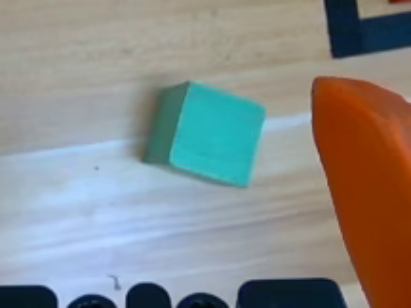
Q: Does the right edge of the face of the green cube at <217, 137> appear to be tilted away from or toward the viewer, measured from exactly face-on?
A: Away
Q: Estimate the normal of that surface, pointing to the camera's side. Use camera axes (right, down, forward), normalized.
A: [0.35, -0.03, -0.94]
